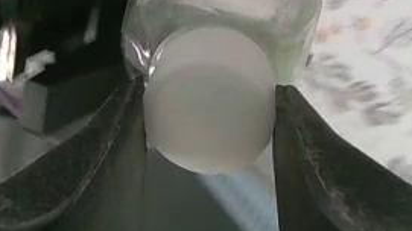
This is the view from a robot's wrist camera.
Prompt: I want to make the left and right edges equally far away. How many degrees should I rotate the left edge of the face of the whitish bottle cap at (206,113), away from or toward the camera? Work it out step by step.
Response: Normal (right, down, forward): (-0.01, 0.43, -0.90)
Result: turn it 1 degree toward the camera

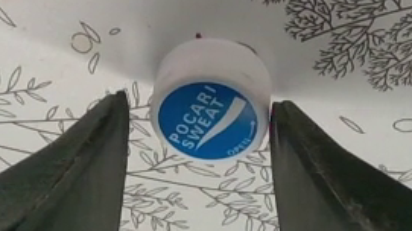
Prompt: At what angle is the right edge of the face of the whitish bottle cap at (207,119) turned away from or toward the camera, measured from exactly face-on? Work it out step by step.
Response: Normal (right, down, forward): (-0.09, 0.49, -0.87)
Result: 6 degrees toward the camera

